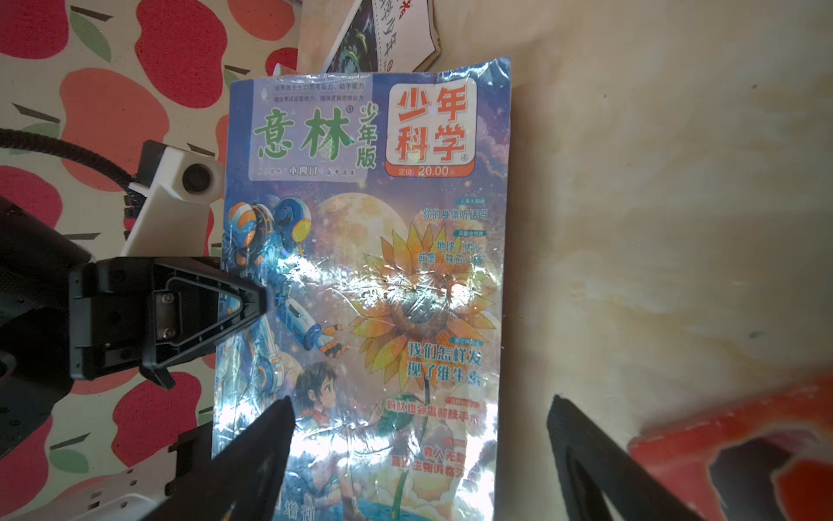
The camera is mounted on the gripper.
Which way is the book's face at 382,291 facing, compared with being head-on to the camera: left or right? left
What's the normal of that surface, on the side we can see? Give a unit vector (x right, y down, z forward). (-0.23, -0.04, -0.97)
